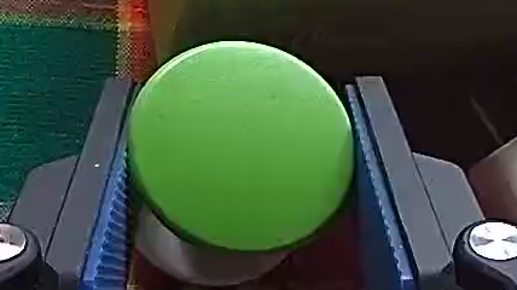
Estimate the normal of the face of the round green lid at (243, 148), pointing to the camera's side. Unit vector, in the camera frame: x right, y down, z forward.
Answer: x=0.18, y=-0.29, z=-0.94
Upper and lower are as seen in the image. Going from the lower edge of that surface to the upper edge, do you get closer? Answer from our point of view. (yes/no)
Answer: No.
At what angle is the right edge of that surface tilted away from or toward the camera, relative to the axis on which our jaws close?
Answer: Away from the camera by 8 deg.
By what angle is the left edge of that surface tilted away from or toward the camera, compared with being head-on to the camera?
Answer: Toward the camera by 9 deg.
